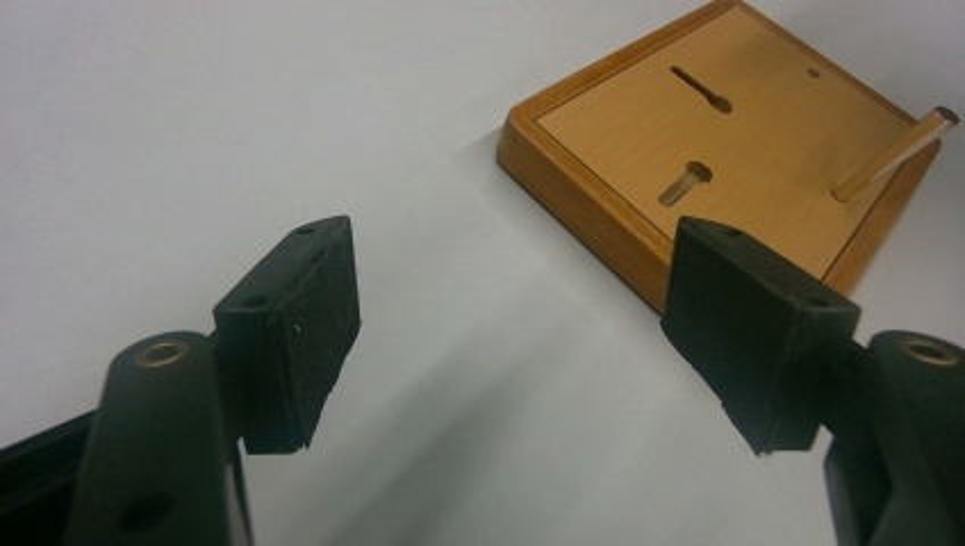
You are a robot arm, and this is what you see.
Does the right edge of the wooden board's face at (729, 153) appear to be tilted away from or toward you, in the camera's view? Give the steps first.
Normal (right, down, forward): [0.20, -0.50, -0.84]
Result: Away
